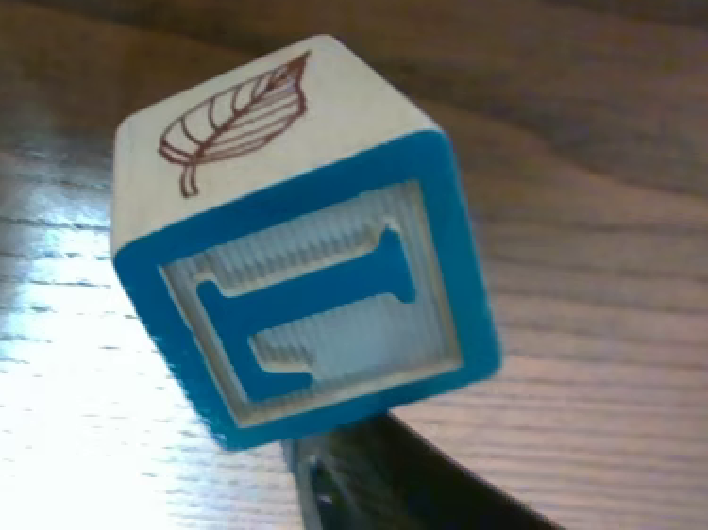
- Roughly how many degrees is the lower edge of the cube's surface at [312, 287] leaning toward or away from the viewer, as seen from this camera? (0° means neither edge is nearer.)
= 37° away from the viewer
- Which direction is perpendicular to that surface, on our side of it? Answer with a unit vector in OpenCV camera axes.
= x=0.29, y=0.55, z=-0.78
